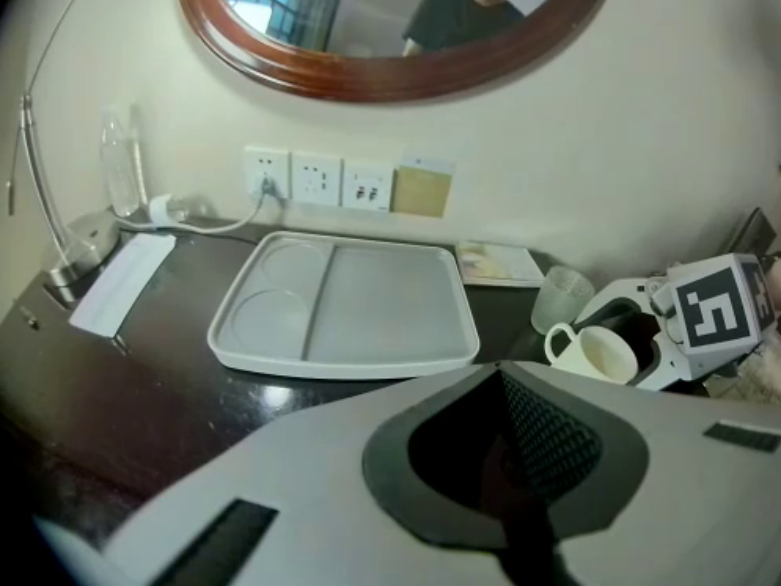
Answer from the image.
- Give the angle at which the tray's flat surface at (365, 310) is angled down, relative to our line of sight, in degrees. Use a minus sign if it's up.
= -39
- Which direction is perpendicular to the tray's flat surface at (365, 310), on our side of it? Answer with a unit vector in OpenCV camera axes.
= (0.09, -0.68, -0.73)
